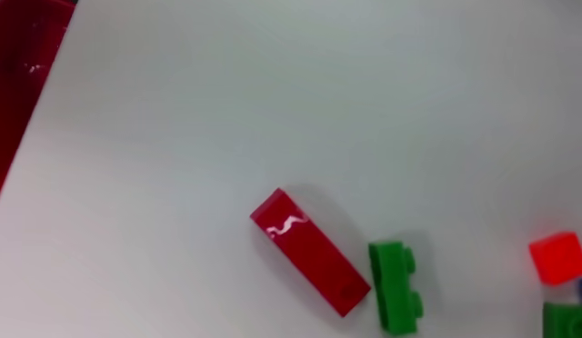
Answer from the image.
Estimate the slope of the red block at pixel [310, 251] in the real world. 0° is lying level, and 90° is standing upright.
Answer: 4 degrees
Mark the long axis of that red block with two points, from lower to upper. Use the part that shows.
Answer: [358, 302] and [264, 202]
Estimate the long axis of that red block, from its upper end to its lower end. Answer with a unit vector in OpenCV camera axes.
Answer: (0.69, 0.72, 0.05)
